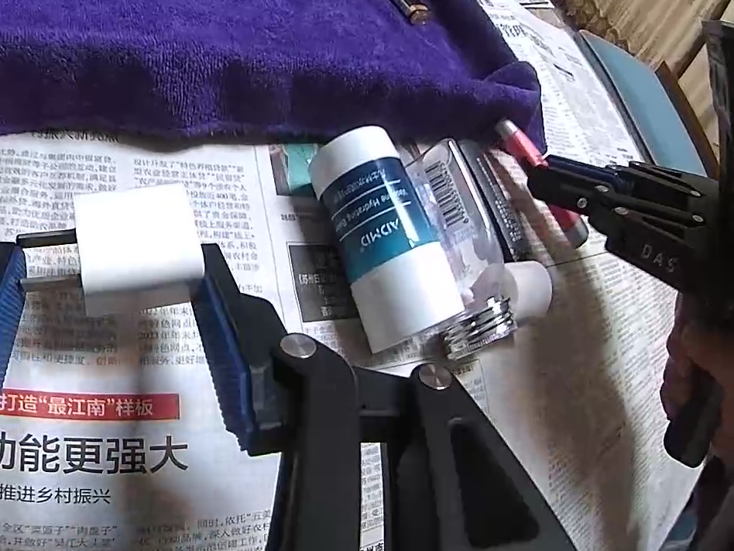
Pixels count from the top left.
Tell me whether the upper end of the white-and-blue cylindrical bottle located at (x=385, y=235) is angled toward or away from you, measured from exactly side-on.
away
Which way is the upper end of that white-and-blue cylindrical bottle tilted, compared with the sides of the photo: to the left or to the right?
left
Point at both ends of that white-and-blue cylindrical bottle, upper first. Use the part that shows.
(x=346, y=133) and (x=416, y=338)
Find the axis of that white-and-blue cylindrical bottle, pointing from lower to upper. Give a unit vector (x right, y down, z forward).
[-0.32, -0.94, 0.14]
